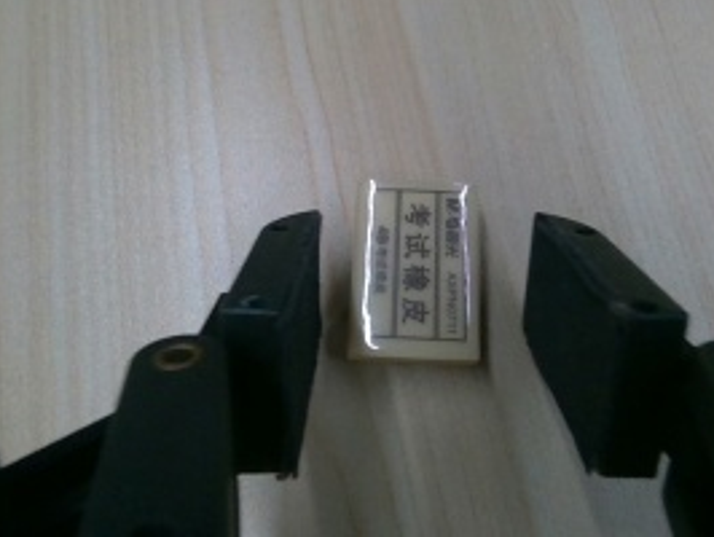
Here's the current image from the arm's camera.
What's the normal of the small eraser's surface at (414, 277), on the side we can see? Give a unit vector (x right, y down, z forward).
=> x=-0.03, y=-0.23, z=-0.97
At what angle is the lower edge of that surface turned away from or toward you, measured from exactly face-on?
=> Toward me by 12°.
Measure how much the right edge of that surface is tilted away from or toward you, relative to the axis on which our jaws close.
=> Toward me by 1°.
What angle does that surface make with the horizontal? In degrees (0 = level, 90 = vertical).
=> 1°.
